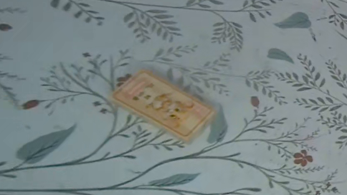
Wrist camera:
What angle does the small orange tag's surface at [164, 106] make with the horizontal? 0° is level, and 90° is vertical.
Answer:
1°
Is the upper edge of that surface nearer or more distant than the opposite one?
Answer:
More distant
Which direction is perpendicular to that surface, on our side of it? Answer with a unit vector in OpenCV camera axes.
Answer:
x=-0.11, y=-0.39, z=-0.91
